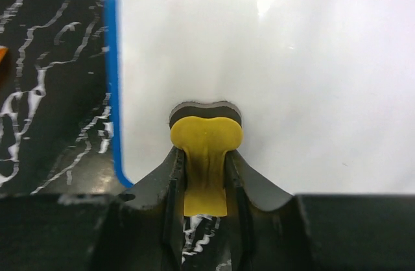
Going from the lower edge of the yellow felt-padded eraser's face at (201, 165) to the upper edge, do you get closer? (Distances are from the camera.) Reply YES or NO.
YES
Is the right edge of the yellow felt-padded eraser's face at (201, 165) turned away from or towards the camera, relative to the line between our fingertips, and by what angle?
4 degrees away
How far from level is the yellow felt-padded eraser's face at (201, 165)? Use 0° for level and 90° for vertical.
38 degrees
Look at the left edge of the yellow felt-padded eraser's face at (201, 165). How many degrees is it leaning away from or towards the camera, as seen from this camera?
3 degrees towards
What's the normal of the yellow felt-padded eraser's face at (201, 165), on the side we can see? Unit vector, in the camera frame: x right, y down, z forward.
x=0.06, y=0.45, z=-0.89
